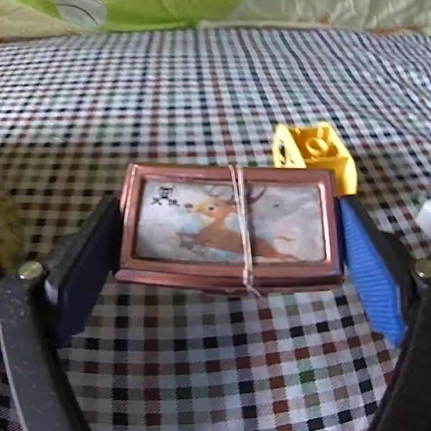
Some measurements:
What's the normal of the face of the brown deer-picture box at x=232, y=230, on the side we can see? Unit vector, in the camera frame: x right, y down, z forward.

[0.00, -0.33, -0.94]

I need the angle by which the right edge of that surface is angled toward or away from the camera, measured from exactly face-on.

3 degrees away

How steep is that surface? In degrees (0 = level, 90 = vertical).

19 degrees

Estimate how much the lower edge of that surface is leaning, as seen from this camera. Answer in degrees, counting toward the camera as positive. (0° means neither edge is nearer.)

17

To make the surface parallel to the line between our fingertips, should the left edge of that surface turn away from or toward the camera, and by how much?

Turn it 1 degree away from the camera

